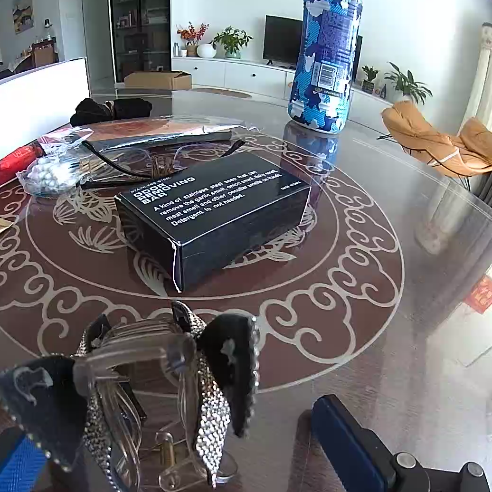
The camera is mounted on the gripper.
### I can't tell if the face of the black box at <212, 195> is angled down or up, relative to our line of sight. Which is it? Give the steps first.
Normal (right, down, forward): [0.16, -0.73, -0.66]
Result: Up.

